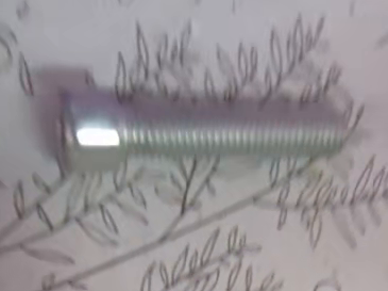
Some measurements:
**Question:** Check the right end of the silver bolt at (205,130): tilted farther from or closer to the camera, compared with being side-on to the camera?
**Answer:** farther

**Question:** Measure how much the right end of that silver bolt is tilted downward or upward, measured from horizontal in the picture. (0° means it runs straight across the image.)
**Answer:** 0°

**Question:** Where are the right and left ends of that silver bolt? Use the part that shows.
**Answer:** (349,130) and (60,130)

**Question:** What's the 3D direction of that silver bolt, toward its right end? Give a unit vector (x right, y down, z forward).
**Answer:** [0.92, -0.01, 0.38]

